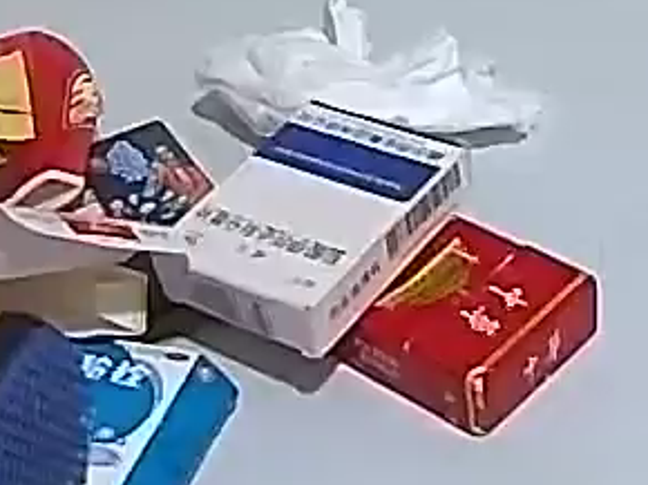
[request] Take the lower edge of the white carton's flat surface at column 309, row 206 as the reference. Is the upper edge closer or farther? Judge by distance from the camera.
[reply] Farther
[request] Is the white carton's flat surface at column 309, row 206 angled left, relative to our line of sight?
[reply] Yes
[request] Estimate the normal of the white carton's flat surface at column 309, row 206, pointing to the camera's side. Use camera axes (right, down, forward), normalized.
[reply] [-0.16, -0.75, -0.64]
